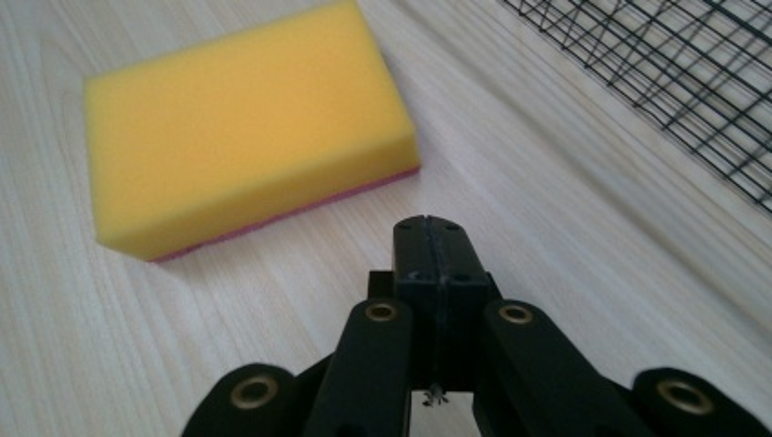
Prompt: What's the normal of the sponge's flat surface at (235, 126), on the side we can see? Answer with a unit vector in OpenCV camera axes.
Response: x=-0.08, y=-0.34, z=-0.94

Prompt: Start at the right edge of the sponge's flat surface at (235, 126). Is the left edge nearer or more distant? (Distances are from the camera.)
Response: more distant

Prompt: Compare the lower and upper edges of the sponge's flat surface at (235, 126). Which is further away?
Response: upper

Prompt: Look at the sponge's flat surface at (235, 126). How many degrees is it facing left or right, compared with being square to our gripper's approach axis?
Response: 6 degrees left

